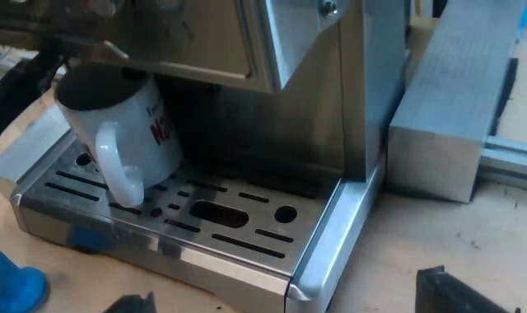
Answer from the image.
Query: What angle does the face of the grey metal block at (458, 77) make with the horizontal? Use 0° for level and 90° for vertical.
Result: 1 deg
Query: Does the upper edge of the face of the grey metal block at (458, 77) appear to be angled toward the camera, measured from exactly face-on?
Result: no
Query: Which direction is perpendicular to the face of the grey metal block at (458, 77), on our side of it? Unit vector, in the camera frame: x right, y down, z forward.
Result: x=-0.13, y=-0.71, z=-0.69
